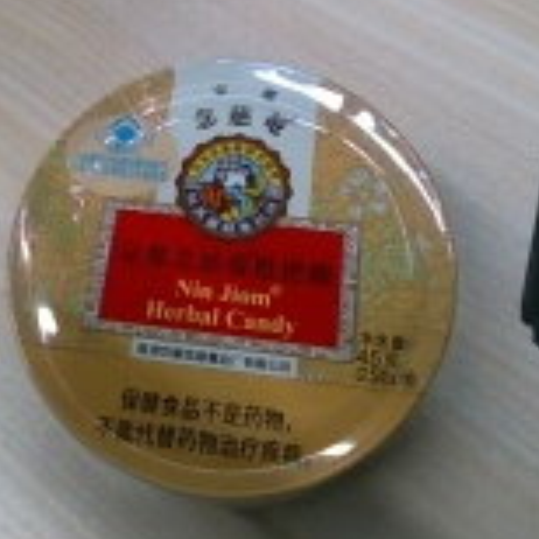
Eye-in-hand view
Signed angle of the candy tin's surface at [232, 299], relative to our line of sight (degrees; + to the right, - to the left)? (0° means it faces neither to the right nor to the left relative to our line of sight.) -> 0
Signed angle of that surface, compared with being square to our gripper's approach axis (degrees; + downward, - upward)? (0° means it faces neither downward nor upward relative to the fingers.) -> -41
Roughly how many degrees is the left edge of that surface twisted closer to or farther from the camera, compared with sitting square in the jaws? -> Farther from the camera by 5 degrees.
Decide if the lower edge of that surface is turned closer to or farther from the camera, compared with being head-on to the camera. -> Closer to the camera.
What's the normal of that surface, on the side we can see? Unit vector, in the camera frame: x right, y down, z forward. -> (0.05, -0.24, -0.97)
